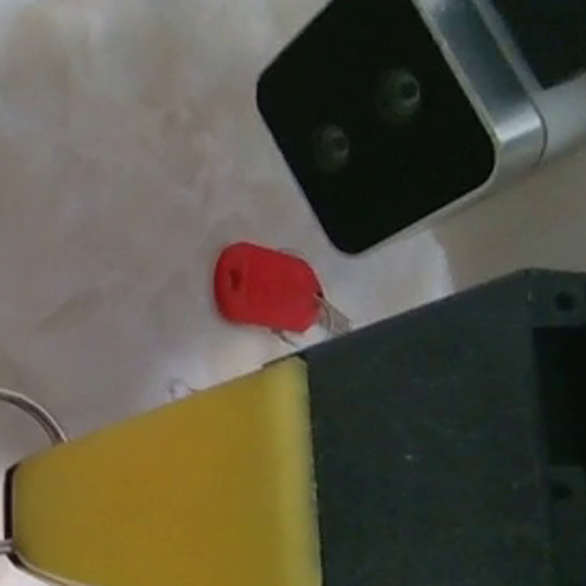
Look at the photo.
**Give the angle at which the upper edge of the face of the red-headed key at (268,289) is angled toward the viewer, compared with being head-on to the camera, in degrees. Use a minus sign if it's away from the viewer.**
-5

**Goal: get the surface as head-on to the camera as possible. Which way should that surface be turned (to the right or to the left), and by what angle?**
turn it left by 60 degrees

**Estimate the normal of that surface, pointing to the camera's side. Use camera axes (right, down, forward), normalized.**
x=0.88, y=-0.04, z=-0.48

